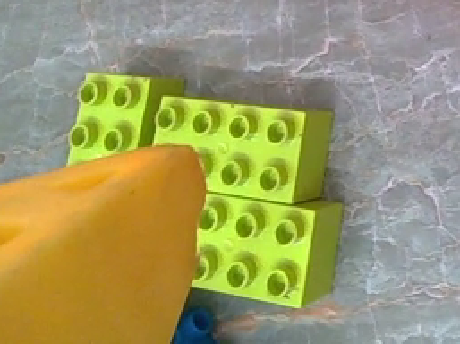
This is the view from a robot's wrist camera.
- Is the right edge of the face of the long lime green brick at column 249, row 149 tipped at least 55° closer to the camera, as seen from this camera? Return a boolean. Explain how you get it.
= Normal (right, down, forward): (-0.61, 0.05, -0.79)
Result: False
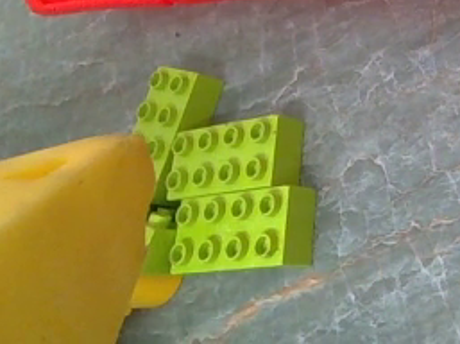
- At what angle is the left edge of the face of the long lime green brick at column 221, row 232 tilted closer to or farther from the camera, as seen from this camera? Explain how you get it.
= Normal (right, down, forward): (-0.69, -0.16, -0.71)
Result: Farther from the camera by 44°
